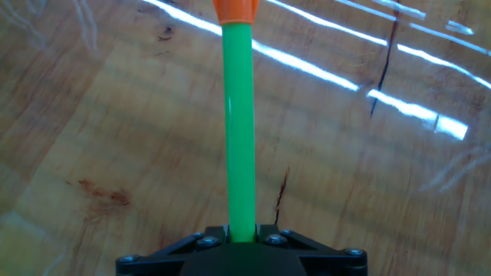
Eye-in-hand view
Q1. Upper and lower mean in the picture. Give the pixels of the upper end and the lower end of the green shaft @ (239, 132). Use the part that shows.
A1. (237, 23) and (242, 242)

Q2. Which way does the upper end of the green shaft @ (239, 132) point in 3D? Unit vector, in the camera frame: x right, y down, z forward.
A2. x=-0.02, y=-1.00, z=-0.09

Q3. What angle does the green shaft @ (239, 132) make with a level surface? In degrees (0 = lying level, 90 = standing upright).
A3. 22°.

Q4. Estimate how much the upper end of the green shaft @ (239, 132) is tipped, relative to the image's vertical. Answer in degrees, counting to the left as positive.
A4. 1

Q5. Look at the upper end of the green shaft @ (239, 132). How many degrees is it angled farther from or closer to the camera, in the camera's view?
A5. 5° closer.

